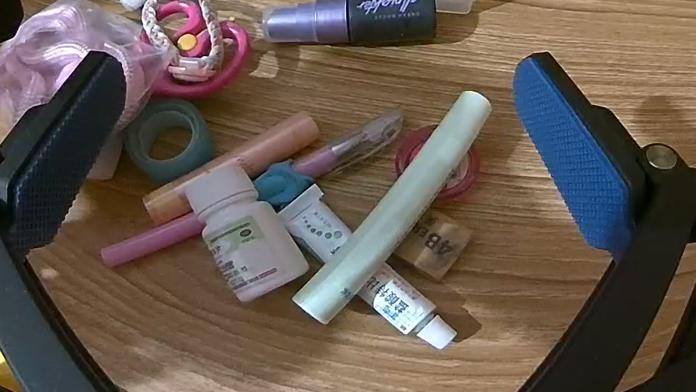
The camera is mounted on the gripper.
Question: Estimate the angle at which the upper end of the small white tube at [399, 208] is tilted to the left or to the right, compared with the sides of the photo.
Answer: right by 38 degrees

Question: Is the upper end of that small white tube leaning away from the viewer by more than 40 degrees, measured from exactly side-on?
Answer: no

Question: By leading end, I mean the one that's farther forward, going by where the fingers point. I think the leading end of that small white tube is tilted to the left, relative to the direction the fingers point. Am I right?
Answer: no

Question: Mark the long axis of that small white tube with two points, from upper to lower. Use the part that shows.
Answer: [481, 94] and [307, 312]

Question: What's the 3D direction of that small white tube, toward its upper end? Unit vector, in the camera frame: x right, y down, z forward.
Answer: [0.62, -0.76, 0.20]

